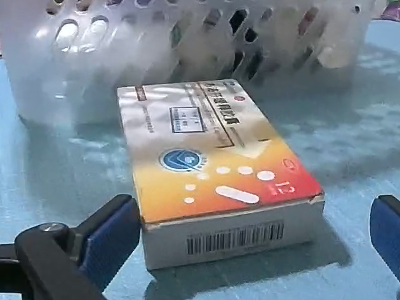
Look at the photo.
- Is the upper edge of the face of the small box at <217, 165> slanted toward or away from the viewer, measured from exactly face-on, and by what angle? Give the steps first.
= Normal (right, down, forward): x=0.02, y=-0.82, z=-0.57
Result: Away from the viewer by 54°.
